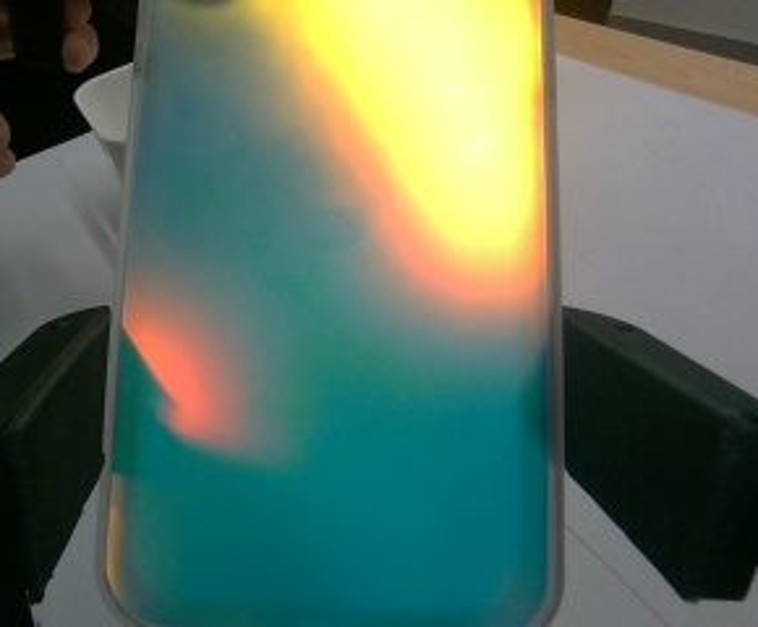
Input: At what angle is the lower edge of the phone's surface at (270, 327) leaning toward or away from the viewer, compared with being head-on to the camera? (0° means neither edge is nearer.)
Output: toward the viewer by 2°
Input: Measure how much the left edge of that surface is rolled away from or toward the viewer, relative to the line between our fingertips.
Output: away from the viewer by 3°
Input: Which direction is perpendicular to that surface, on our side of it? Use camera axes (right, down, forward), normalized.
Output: [0.13, -0.06, -0.99]
